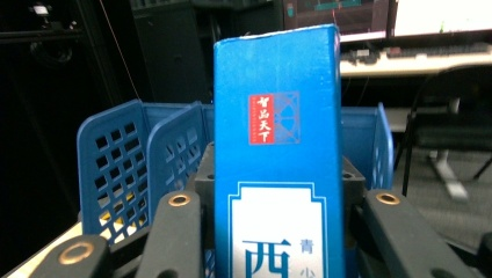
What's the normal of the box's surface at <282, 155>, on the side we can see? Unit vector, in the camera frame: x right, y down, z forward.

[-0.23, -0.03, -0.97]

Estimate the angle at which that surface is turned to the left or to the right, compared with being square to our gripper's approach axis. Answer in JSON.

{"direction": "left", "degrees": 15}

